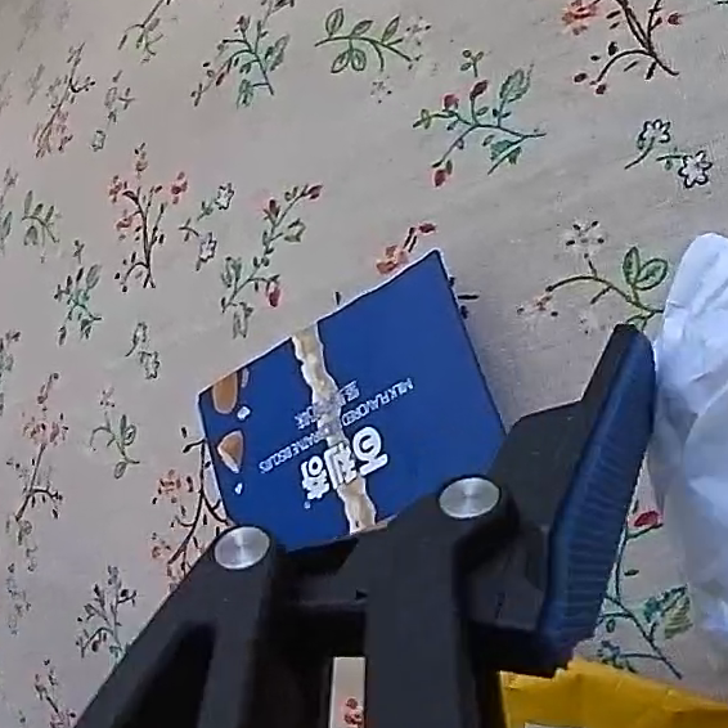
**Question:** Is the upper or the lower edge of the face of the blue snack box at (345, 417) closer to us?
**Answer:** the lower edge

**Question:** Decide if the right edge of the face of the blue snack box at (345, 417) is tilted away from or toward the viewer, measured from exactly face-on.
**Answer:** toward the viewer

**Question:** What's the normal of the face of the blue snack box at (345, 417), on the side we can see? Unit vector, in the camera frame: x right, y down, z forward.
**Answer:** x=-0.60, y=-0.20, z=-0.77

